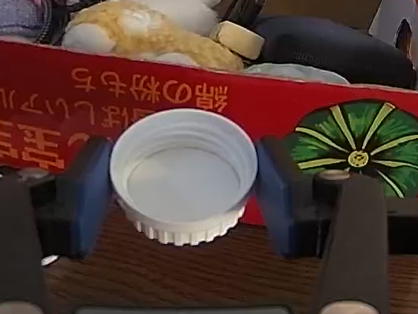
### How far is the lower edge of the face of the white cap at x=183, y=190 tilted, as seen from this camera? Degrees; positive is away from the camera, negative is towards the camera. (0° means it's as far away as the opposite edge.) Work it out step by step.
Normal (right, down, forward): [-0.05, -0.72, -0.69]
Result: -43

